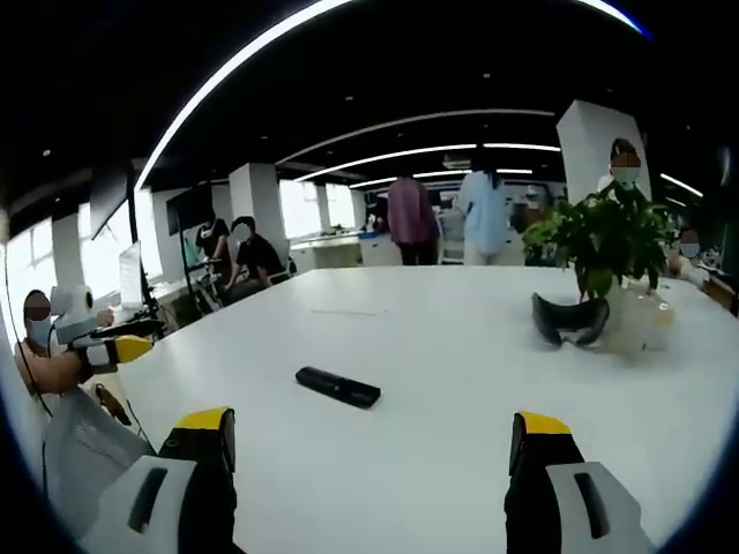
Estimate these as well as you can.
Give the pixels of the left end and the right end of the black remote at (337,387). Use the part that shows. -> (296,372) and (378,400)
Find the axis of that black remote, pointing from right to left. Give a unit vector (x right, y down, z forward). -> x=-0.86, y=-0.03, z=0.51
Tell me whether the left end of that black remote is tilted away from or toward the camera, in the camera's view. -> Away.
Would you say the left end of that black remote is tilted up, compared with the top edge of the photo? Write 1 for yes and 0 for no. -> 1
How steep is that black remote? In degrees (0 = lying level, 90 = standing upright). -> 1°.
